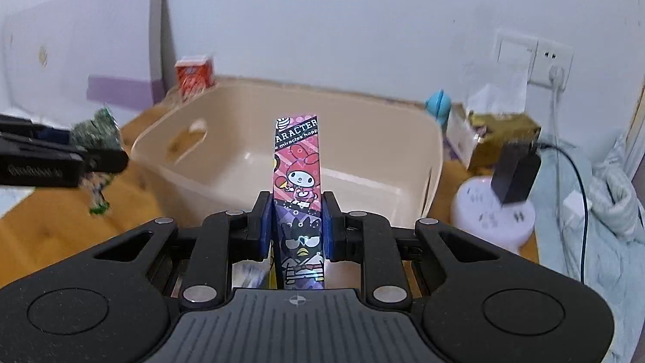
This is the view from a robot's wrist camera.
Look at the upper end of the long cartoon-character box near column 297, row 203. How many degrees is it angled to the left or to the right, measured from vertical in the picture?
Left by 1 degree.
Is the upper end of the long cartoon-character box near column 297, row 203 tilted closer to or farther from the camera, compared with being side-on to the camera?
Farther.
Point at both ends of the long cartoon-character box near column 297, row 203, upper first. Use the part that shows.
column 296, row 115 and column 299, row 290
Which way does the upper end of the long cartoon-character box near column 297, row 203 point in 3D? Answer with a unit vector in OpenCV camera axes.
(-0.05, -0.92, 0.38)
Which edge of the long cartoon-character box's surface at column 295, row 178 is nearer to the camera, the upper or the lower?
Lower.
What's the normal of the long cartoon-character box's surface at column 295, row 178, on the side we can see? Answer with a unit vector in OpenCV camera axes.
(-0.03, -0.41, -0.91)
